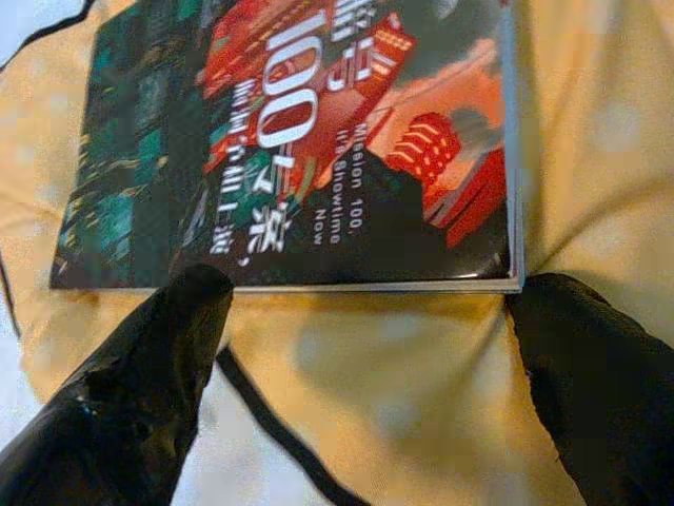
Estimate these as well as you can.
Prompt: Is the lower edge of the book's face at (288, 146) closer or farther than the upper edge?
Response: closer

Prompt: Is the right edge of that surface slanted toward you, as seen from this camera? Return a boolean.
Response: true

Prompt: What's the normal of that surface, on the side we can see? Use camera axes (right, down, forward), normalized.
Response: (-0.55, -0.16, -0.82)

